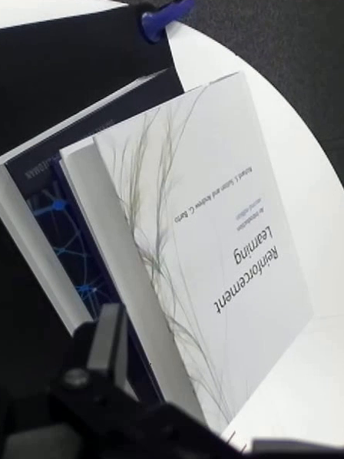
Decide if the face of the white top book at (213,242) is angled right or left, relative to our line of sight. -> right
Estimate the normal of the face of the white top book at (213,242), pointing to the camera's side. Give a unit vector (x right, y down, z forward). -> (0.74, -0.08, -0.67)
